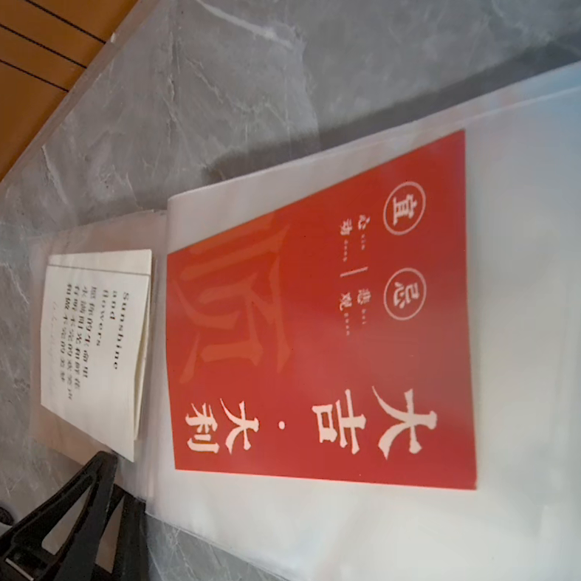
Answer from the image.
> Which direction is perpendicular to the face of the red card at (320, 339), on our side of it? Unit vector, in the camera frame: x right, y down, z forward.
x=-0.69, y=-0.17, z=-0.70
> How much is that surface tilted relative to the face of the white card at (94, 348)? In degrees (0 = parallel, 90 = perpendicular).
6°
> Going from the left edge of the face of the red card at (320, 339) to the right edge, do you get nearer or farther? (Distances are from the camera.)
nearer
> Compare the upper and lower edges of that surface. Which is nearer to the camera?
lower
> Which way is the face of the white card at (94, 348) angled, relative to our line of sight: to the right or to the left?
left
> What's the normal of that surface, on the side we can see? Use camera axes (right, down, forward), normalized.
x=-0.72, y=-0.25, z=-0.65
